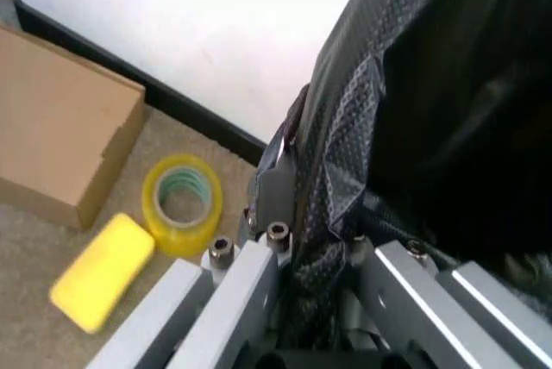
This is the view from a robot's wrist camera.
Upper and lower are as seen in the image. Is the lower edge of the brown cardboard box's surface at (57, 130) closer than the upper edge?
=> Yes
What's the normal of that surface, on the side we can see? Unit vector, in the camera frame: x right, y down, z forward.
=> [0.38, -0.53, -0.75]
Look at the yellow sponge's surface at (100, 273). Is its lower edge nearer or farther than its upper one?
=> Nearer
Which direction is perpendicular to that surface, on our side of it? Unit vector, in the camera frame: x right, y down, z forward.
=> [0.32, -0.58, -0.75]
